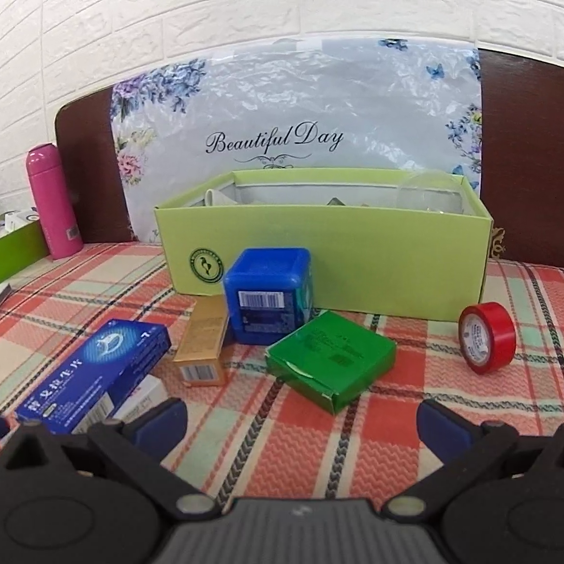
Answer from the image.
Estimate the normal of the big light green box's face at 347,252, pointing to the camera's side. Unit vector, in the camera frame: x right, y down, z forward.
x=-0.33, y=0.49, z=-0.81
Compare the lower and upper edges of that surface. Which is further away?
the lower edge
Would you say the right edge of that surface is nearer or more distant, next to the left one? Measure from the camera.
nearer
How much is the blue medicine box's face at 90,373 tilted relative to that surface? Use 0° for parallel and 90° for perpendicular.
86 deg
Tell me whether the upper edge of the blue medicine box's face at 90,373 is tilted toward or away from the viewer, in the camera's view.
away from the viewer
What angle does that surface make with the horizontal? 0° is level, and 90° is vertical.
2 deg
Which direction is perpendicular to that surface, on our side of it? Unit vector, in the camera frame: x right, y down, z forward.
x=-0.06, y=-0.90, z=-0.43
